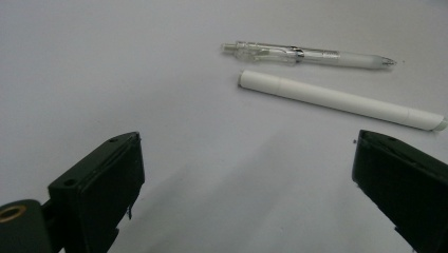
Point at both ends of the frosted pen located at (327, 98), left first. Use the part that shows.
(239, 78) and (447, 125)
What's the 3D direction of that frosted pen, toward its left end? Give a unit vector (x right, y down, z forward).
(-0.97, -0.23, 0.04)
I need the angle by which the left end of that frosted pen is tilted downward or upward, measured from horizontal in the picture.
13° upward.
